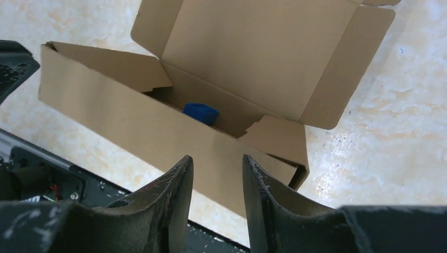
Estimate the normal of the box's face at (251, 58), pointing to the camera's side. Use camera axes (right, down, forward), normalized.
[-0.26, 0.07, -0.96]
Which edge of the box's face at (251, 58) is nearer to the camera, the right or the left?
right
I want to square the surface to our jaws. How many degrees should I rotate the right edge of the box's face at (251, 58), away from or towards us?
turn it away from us by 16°
